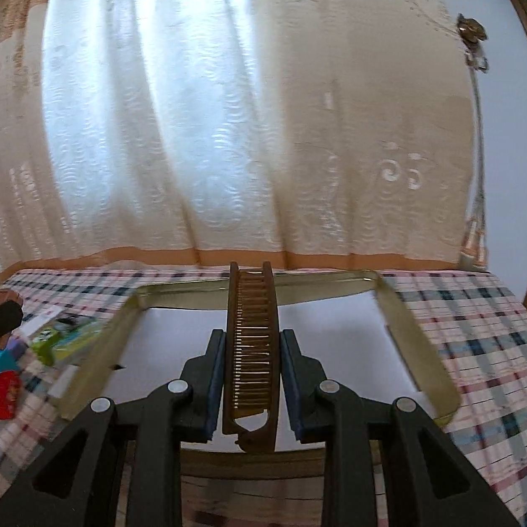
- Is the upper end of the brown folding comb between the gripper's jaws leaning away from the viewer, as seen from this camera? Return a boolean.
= True
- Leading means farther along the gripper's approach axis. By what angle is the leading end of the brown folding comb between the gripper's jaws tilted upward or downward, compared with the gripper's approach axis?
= 39° up.
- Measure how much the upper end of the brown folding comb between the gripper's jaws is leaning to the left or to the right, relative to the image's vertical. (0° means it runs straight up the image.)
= 3° right.
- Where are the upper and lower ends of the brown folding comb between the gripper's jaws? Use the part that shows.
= (255, 261) and (245, 452)
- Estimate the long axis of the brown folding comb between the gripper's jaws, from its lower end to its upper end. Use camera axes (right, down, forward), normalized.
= (0.02, -0.79, 0.61)
